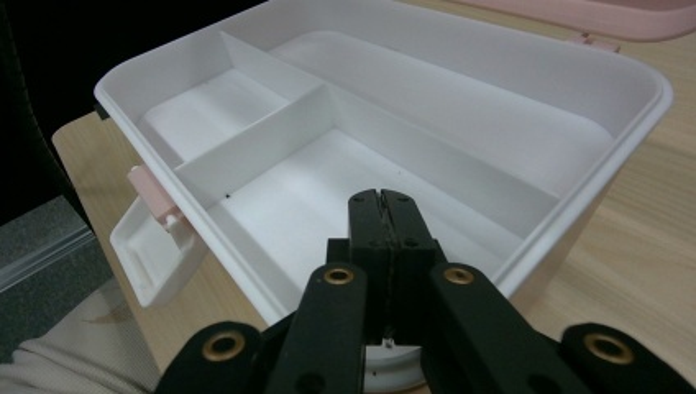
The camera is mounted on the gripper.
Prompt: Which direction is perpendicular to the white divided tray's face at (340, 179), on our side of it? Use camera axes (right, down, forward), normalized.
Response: x=-0.15, y=-0.67, z=-0.73

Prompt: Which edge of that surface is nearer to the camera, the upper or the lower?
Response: lower

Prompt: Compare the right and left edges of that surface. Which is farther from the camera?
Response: left

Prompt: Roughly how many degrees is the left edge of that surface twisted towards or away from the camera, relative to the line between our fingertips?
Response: away by 9 deg

